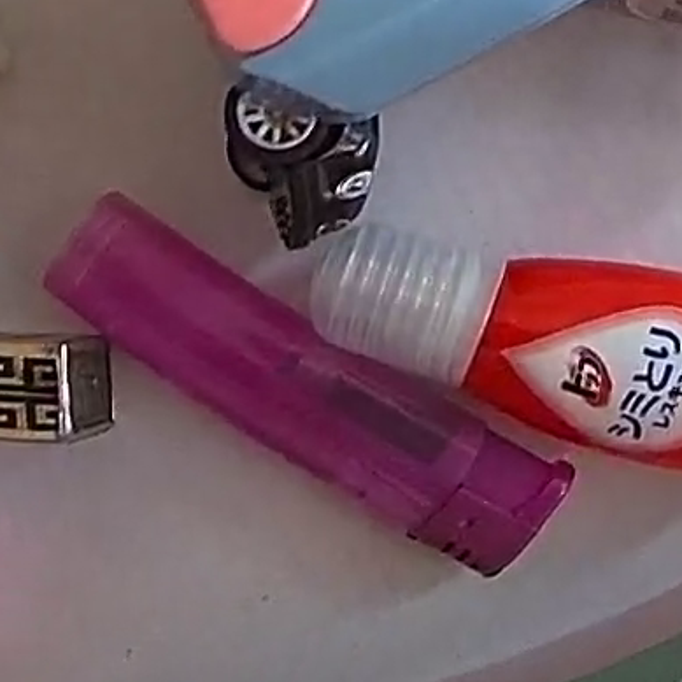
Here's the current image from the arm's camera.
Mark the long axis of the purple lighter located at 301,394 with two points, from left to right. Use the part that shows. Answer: 75,230 and 540,535
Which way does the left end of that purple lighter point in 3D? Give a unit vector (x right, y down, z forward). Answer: (-0.82, -0.57, 0.07)
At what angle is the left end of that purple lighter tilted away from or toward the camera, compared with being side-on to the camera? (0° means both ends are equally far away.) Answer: 4 degrees away
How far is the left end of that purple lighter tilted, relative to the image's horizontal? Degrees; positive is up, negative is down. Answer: 33
